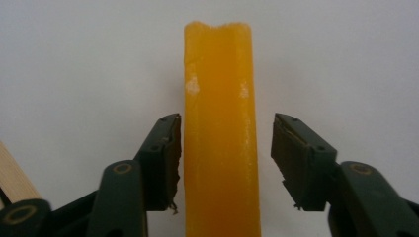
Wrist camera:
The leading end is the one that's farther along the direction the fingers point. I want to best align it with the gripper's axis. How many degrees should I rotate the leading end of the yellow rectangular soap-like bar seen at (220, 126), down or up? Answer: turn it 65 degrees down
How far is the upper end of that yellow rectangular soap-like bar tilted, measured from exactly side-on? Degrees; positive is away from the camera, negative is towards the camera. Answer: 7
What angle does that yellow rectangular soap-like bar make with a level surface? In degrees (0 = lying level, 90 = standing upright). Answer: 1 degree
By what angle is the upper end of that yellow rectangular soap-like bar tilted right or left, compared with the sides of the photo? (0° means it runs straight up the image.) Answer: 3 degrees left
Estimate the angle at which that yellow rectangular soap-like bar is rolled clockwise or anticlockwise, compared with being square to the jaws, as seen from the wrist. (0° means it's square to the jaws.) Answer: 3 degrees anticlockwise
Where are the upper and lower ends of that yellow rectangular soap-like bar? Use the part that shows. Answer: (215, 20) and (225, 236)
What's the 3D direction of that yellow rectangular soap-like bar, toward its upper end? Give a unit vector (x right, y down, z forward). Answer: [-0.04, -0.99, 0.14]
